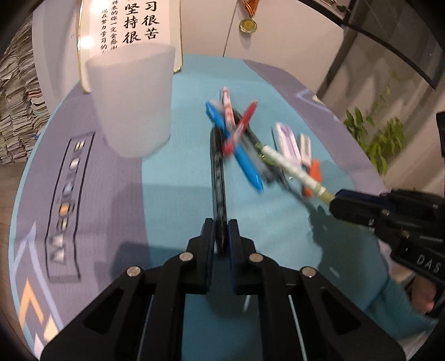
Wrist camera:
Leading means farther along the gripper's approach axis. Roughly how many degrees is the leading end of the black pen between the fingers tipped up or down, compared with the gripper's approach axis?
Up by 43°.

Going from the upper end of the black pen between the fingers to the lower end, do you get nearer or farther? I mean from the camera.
Nearer.

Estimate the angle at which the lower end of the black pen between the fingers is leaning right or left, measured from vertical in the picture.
Right by 4°.

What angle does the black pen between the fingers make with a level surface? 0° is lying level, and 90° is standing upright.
2°.

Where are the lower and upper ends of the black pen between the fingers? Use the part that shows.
(223, 255) and (215, 126)

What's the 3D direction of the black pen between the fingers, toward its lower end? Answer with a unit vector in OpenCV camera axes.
(0.07, 0.85, -0.53)

